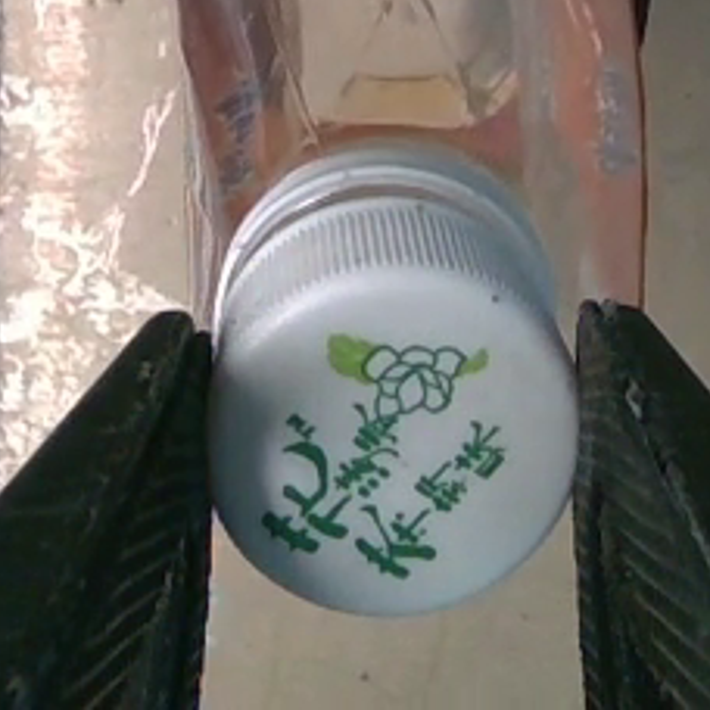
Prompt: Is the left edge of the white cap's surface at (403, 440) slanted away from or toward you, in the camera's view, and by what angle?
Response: 0 degrees

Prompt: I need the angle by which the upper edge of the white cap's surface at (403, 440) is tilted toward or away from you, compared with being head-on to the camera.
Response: toward by 32 degrees

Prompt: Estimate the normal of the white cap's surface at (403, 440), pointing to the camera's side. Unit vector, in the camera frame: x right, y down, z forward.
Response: x=-0.04, y=0.48, z=-0.88

